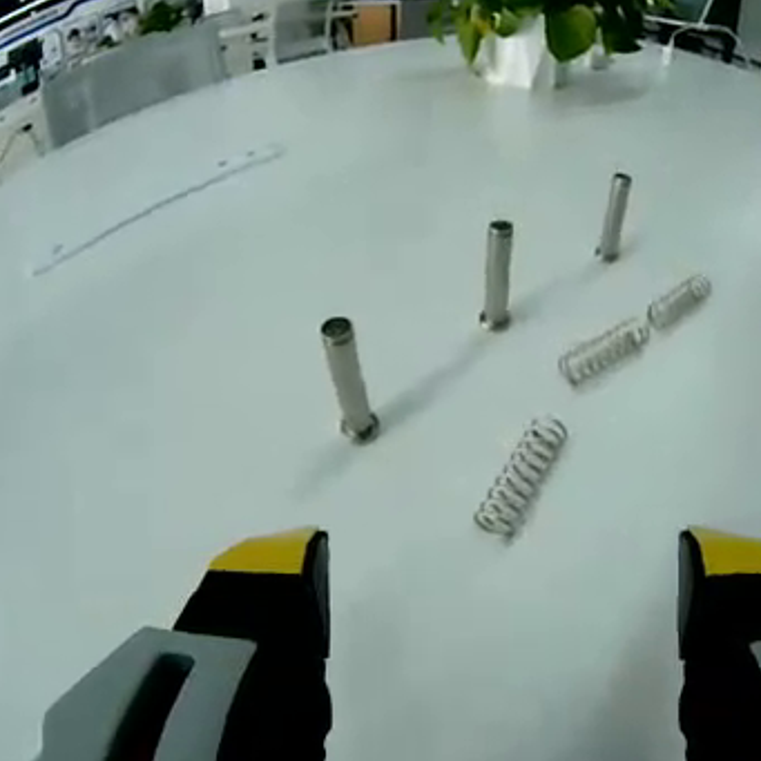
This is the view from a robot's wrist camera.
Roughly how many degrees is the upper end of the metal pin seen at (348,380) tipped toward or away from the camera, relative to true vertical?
0 deg
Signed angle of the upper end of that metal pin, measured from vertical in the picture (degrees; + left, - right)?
14
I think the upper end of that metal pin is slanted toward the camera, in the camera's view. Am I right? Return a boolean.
True
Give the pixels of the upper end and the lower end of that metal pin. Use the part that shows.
(333,318) and (364,441)
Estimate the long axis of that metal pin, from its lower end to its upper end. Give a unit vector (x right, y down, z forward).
(-0.12, -0.67, -0.73)
